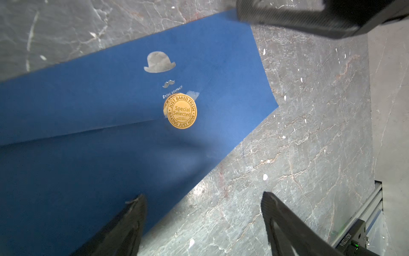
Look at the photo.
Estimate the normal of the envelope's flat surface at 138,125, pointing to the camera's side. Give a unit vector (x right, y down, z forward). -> x=0.51, y=0.02, z=-0.86
